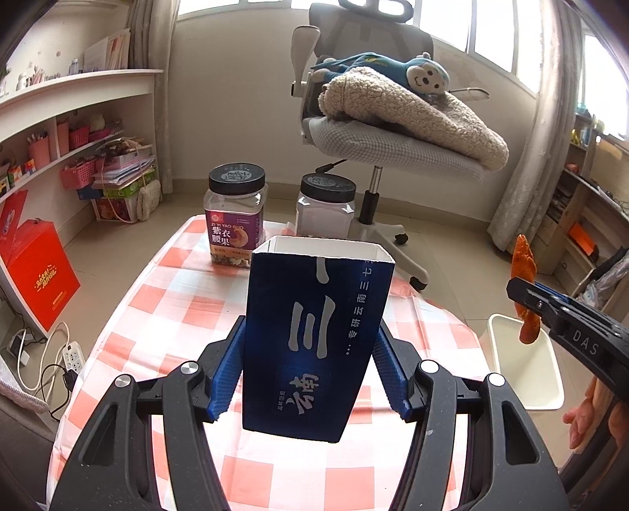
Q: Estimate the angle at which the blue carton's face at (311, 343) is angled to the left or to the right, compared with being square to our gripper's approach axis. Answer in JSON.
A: {"direction": "left", "degrees": 2}
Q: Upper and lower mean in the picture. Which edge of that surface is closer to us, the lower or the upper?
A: the upper edge
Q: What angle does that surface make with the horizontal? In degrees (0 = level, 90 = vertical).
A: 59 deg
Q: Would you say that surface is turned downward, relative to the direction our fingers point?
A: no
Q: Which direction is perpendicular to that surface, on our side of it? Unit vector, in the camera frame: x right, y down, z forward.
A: x=-0.01, y=0.10, z=-0.99
